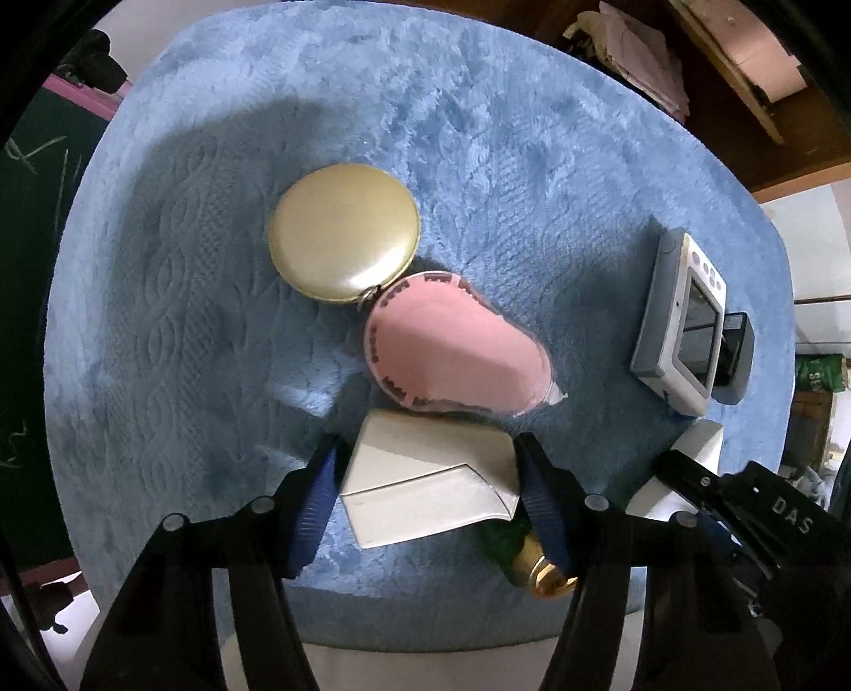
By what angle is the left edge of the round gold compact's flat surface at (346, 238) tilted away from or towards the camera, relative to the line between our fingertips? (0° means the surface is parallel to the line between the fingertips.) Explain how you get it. Normal (right, down, forward): (0.15, -0.01, -0.99)
Line between the fingertips: (1.00, 0.01, 0.01)
Result: towards by 8 deg
